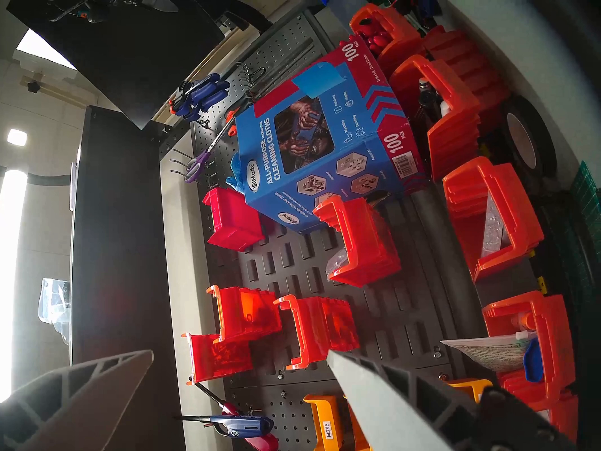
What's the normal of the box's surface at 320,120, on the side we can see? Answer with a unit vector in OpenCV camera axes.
[-0.47, -0.29, -0.83]
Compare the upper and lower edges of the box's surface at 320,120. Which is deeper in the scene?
The upper edge.
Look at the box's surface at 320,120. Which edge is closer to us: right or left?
The right edge.
